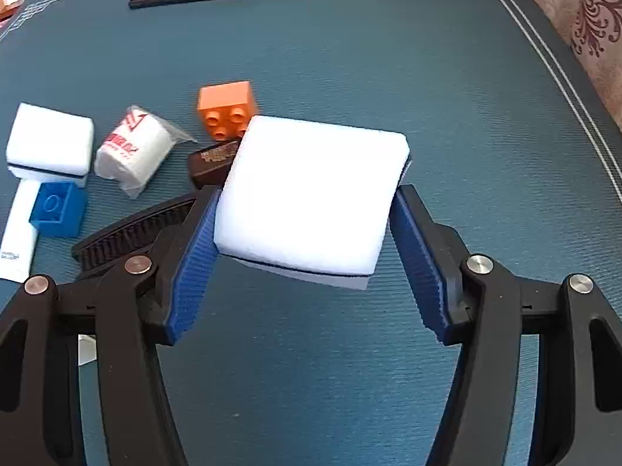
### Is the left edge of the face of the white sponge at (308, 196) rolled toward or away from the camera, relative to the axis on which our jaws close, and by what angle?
Away by 7°

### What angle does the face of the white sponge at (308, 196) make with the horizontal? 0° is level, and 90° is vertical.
10°

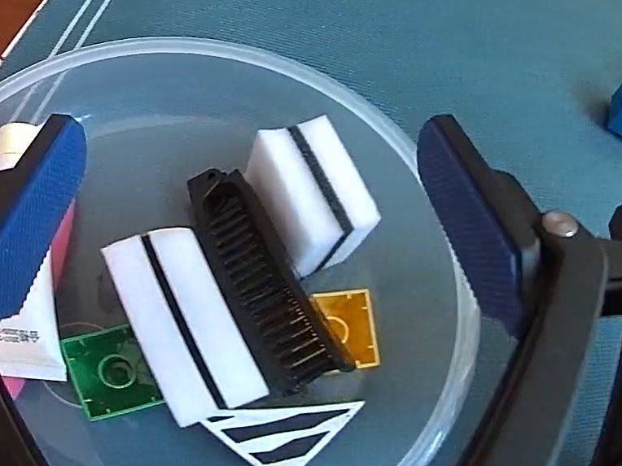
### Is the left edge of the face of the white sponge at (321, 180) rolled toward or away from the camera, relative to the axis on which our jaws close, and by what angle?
Toward by 5°

